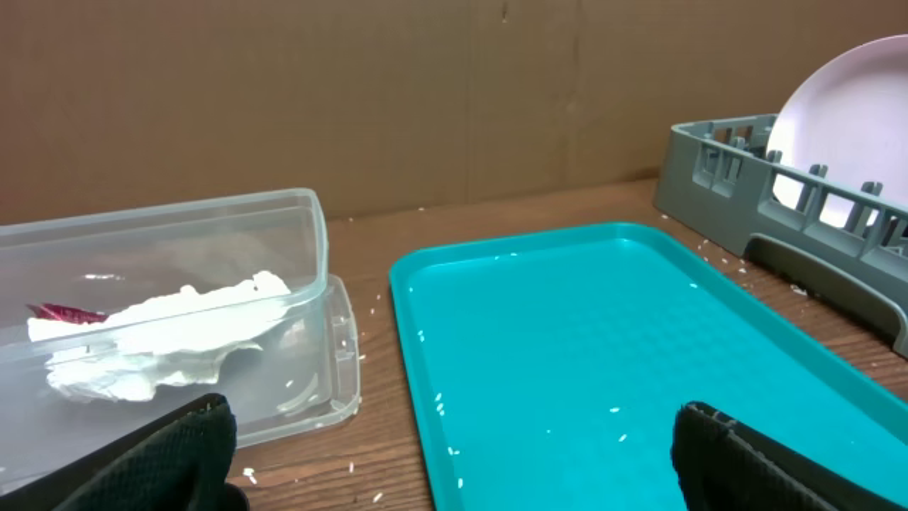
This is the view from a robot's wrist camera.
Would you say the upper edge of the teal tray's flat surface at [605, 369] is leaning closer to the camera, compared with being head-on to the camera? Nope.
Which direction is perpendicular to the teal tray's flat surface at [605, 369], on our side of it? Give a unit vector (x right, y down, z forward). x=-0.03, y=-0.87, z=-0.49
